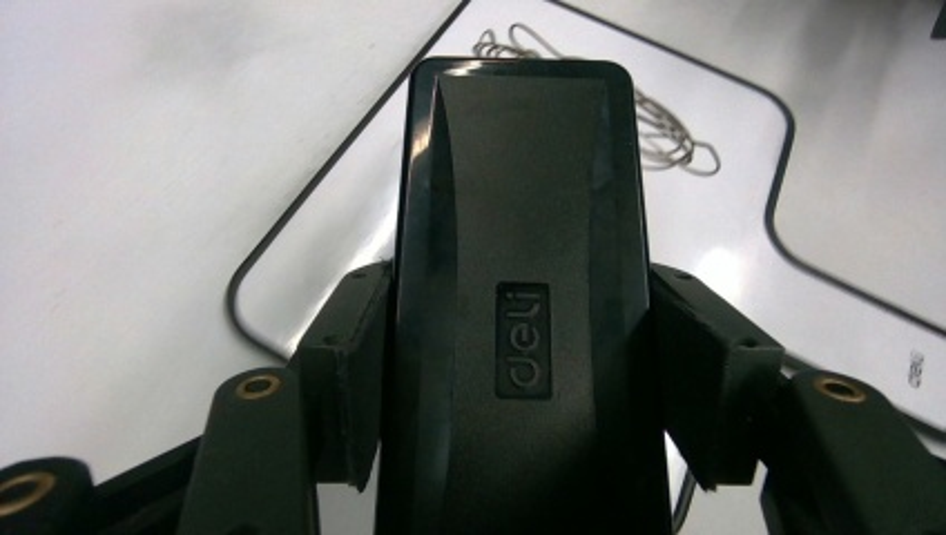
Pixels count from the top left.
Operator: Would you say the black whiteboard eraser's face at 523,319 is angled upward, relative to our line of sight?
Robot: yep
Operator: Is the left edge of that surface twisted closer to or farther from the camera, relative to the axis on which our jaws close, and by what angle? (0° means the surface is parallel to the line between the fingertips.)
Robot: 2 deg closer to the camera
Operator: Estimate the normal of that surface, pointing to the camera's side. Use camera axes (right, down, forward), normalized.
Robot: (0.03, -0.30, -0.95)
